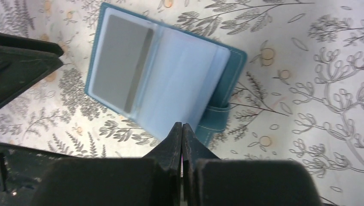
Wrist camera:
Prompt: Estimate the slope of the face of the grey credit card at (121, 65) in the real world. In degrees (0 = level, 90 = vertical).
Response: 1 degree

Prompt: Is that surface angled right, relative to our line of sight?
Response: No

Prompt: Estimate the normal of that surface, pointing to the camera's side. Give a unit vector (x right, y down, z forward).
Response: x=-0.42, y=0.13, z=-0.90

